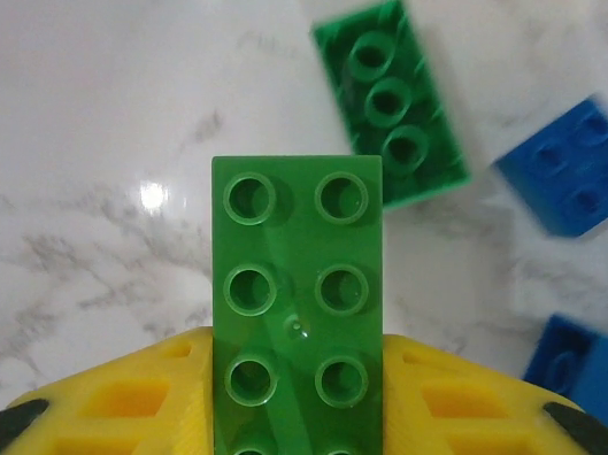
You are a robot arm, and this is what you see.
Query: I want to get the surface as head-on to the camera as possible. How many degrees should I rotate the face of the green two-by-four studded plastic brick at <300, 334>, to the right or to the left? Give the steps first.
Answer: Normal (right, down, forward): [-0.06, 0.04, -1.00]
Result: turn it 4 degrees right
